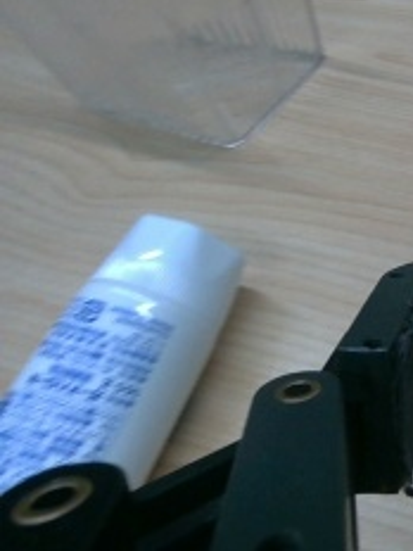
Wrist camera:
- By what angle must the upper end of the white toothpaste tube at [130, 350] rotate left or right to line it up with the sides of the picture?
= turn it 28 degrees left
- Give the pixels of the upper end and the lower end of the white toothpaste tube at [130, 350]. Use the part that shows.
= [196, 227] and [49, 500]
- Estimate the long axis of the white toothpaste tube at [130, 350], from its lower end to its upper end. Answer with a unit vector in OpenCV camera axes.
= [0.38, -0.88, 0.27]
